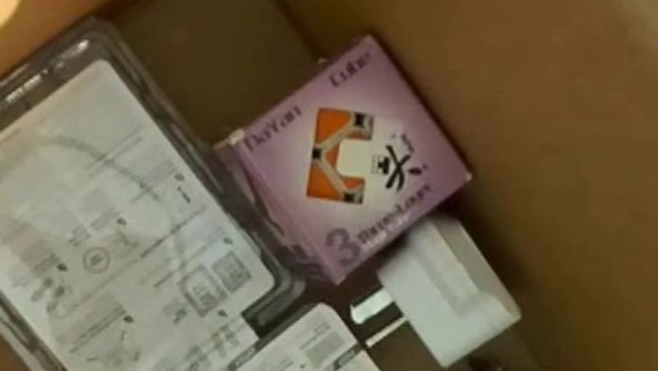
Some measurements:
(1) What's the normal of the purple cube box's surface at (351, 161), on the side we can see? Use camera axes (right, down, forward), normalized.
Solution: (0.24, -0.08, -0.97)
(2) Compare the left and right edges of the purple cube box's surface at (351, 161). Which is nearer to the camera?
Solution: left
